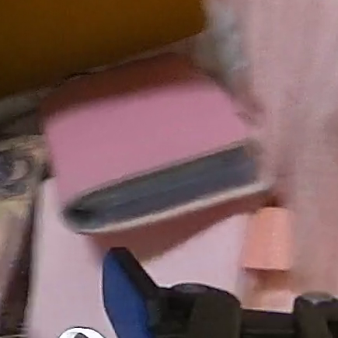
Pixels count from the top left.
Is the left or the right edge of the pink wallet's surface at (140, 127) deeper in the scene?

The left edge.

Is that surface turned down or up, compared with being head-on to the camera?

Up.

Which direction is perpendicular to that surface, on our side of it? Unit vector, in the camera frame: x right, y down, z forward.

x=-0.23, y=-0.76, z=-0.61

